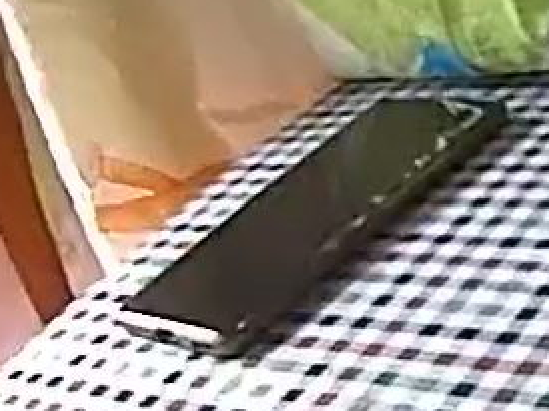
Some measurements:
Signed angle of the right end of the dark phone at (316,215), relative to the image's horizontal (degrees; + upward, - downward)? 40
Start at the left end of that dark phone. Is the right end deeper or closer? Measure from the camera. deeper
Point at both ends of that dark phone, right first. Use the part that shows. (486,80) and (153,356)
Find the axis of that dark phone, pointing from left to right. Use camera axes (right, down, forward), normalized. [0.69, -0.52, 0.50]
